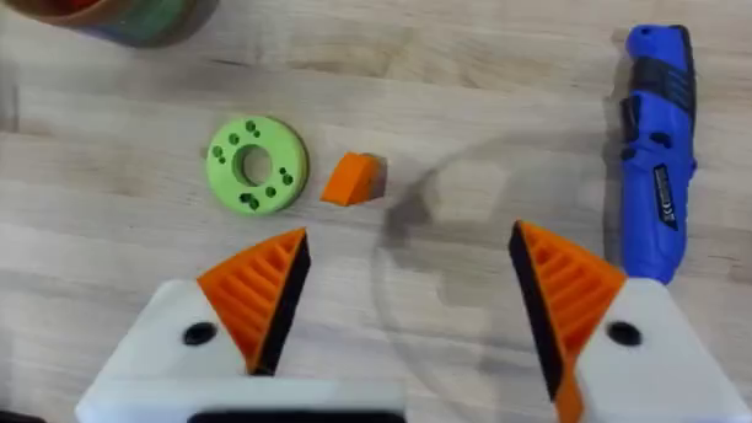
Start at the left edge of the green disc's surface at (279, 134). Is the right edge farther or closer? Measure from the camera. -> closer
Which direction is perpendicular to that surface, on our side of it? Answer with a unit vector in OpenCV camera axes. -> (-0.15, 0.05, -0.99)
